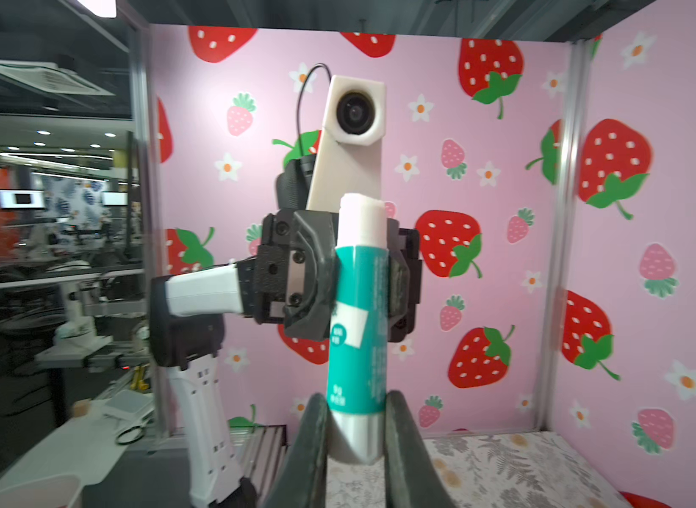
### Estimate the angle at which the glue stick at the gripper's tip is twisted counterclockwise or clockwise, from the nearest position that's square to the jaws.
Clockwise by 3°

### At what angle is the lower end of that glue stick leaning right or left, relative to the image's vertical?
Left by 2°

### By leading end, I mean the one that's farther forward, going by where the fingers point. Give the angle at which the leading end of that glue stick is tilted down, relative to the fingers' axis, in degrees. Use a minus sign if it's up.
-46

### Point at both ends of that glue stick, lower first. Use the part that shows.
(356, 464) and (365, 193)

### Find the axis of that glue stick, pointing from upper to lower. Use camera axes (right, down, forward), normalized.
[-0.05, 0.96, -0.28]

